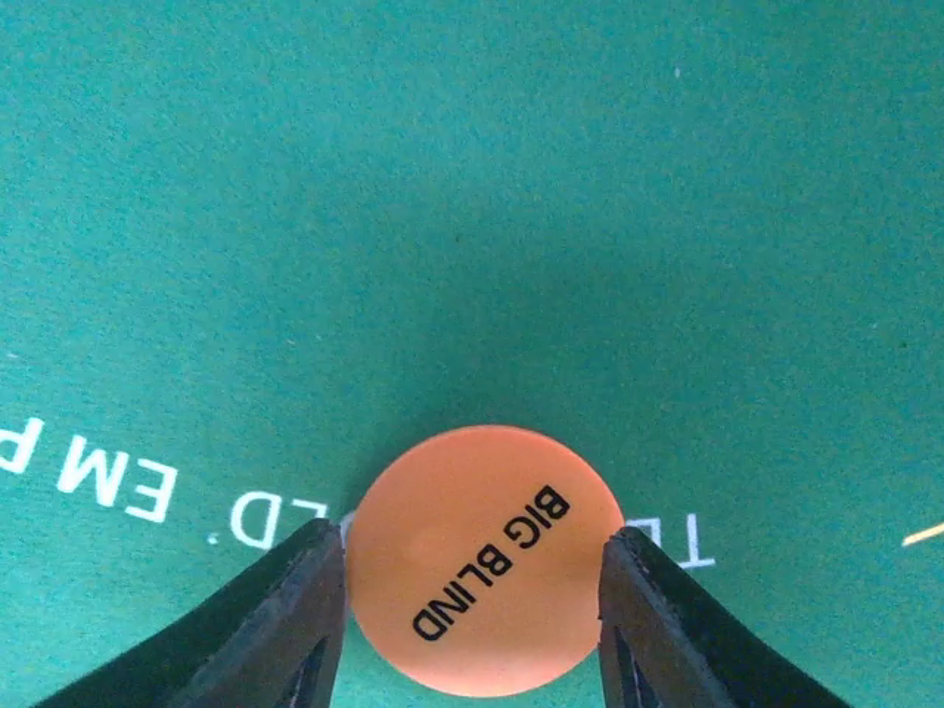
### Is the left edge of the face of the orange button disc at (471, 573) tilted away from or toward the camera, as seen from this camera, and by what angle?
Toward by 1 deg

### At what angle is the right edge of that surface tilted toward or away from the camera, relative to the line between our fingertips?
Away by 2 deg

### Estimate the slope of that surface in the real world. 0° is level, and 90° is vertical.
3 deg

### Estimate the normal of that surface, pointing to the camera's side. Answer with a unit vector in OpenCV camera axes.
[0.02, 0.06, -1.00]

